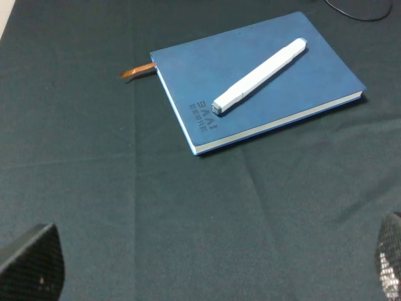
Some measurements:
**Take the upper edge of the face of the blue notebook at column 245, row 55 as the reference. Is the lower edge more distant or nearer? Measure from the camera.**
Nearer

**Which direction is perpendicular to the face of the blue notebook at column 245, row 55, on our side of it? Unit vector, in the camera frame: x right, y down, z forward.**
x=-0.02, y=-0.56, z=-0.83

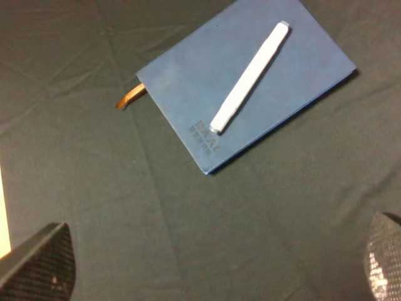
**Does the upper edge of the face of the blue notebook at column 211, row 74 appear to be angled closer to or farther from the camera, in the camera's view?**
Farther

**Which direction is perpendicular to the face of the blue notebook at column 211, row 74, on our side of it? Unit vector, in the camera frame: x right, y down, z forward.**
x=-0.15, y=-0.19, z=-0.97

